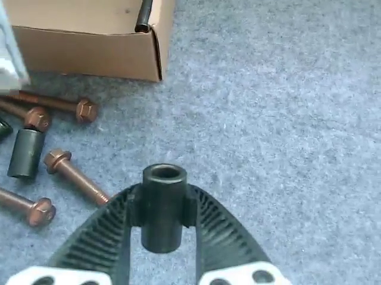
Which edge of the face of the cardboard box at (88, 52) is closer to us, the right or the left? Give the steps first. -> Normal (right, down, forward): [-0.08, 0.97, -0.24]
Result: Right.
